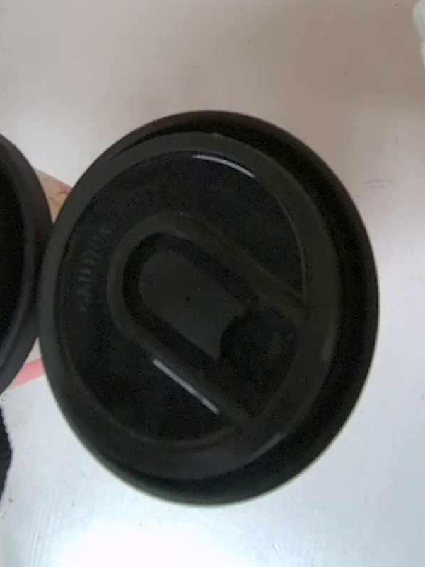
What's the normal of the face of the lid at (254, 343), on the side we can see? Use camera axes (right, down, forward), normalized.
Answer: (-0.26, 0.08, -0.96)
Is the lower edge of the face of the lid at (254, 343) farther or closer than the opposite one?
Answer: Farther
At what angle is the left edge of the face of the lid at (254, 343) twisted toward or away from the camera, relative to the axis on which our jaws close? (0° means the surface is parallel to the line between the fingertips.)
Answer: 12° away
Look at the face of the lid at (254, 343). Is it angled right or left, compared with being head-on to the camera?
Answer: Left
